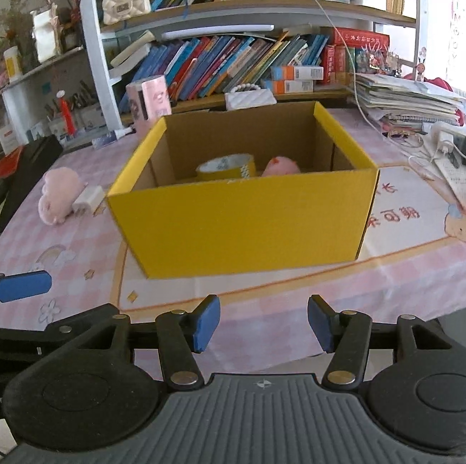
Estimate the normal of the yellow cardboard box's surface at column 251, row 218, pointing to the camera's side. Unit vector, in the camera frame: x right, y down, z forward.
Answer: [0.01, 0.69, -0.73]
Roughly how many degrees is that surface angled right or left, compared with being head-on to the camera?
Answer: 4 degrees right
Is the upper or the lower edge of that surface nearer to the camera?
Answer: upper
